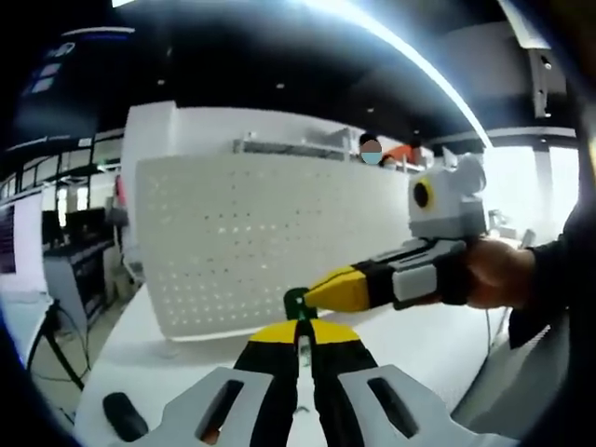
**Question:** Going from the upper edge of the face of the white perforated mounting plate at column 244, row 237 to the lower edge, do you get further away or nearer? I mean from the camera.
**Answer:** Further away

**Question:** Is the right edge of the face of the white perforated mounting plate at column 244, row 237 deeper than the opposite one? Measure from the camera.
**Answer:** Yes

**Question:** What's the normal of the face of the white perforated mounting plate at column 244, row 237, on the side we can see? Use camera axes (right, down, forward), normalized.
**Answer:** x=0.42, y=0.09, z=-0.90

